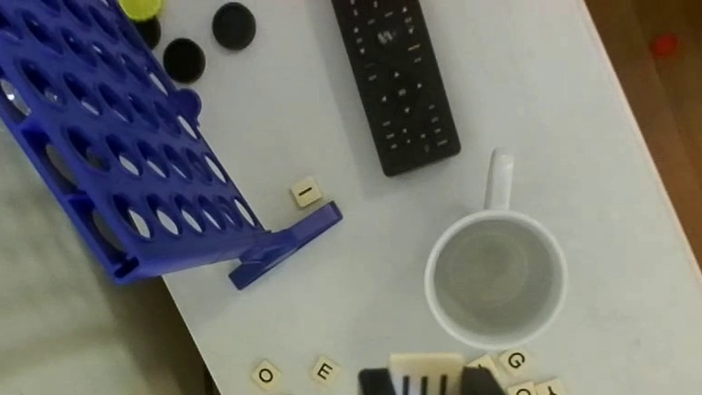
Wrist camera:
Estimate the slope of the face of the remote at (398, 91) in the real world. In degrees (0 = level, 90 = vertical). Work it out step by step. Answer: Normal (right, down, forward): [-0.17, 0.06, -0.98]
Up: [-0.18, 0.00, -0.98]
Result: 4 deg.
